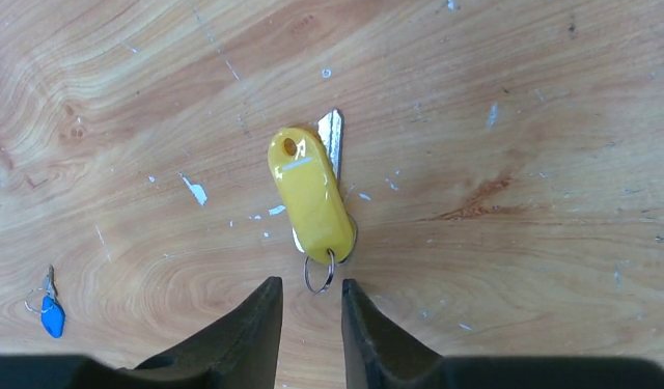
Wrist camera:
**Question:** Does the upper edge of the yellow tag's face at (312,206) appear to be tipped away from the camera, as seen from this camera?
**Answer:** No.

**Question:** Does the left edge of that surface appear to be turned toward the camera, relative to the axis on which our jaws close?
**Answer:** No.

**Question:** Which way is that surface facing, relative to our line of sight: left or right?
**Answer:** Left.

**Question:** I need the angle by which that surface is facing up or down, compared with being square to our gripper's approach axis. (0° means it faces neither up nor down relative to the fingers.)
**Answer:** Up by 25°.

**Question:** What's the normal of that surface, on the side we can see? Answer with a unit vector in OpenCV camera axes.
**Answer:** x=-0.49, y=0.27, z=-0.83

